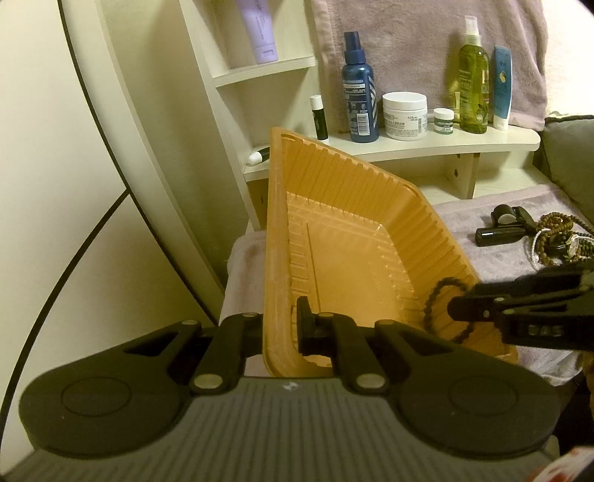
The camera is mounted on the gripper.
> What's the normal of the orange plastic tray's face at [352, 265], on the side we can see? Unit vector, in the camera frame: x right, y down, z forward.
x=0.35, y=-0.69, z=-0.64
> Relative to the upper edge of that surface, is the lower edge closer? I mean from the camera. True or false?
true
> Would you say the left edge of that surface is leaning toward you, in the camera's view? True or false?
true
